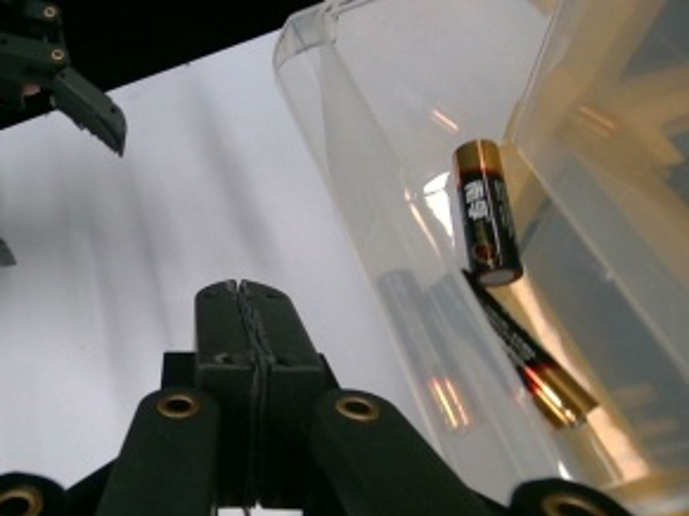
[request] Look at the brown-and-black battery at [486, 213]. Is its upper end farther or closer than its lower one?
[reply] farther
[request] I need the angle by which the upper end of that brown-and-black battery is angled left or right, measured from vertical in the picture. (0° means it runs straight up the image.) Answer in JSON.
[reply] {"direction": "left", "degrees": 10}
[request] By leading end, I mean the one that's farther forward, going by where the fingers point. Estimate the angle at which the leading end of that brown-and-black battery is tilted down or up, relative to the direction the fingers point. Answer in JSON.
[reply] {"direction": "up", "degrees": 47}
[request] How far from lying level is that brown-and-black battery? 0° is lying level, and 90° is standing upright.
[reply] 1°
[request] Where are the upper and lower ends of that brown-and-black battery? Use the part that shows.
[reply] [473, 140] and [498, 285]
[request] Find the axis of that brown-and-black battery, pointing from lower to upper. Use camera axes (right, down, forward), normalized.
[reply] [-0.03, -0.87, 0.49]
